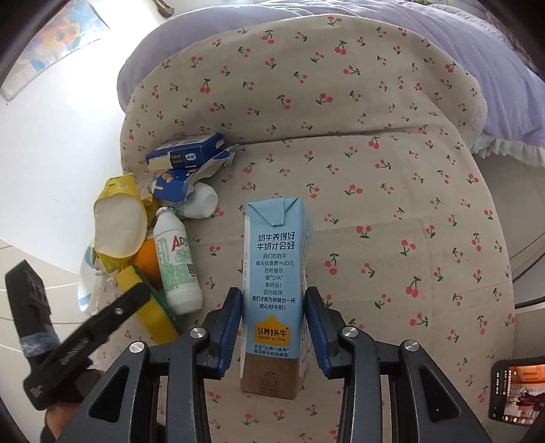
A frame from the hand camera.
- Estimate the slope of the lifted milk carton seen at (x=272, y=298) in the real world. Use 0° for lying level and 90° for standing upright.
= 9 degrees.
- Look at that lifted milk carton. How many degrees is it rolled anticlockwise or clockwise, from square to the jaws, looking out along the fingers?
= 4 degrees clockwise.
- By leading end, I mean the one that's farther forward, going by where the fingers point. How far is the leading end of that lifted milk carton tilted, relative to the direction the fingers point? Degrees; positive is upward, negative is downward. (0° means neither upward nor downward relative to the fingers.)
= 65
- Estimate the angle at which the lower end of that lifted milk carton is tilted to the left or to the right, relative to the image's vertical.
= 4 degrees left.
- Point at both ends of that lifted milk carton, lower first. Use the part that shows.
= (x=266, y=398) and (x=278, y=196)
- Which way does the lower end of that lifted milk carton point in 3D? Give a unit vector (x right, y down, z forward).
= x=-0.06, y=0.96, z=-0.27
